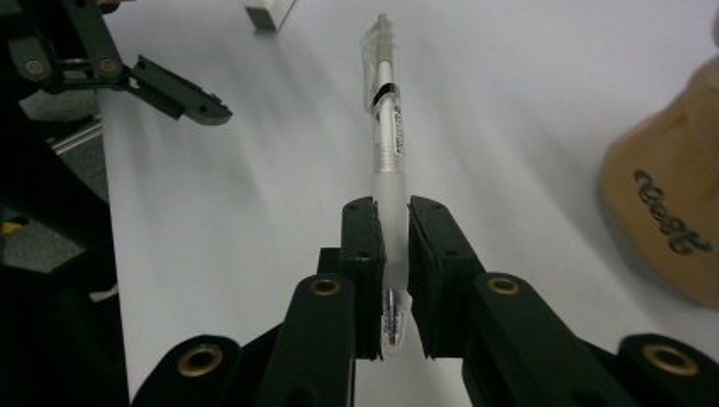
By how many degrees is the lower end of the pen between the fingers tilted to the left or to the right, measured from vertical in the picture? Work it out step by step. Ends: lower (x=401, y=353); upper (x=378, y=14)
Result: 4° to the right
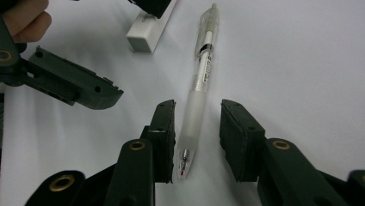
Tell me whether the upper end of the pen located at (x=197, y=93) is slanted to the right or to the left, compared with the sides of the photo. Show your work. Ends: upper (x=213, y=3); lower (x=181, y=179)
Result: to the right
